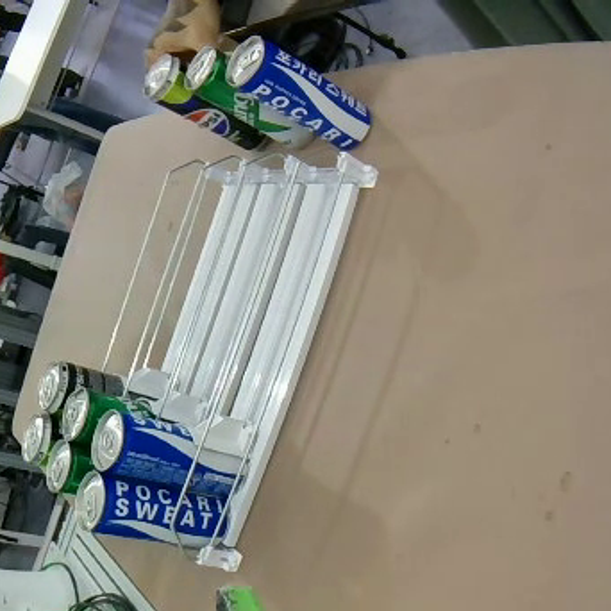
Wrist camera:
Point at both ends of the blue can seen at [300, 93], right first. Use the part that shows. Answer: [366, 135] and [232, 54]
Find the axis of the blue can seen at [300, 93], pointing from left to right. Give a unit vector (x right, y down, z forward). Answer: (0.72, 0.31, 0.62)
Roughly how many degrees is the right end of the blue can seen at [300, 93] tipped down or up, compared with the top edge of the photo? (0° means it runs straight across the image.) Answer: 31° down.
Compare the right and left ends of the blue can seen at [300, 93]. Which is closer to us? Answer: Left.
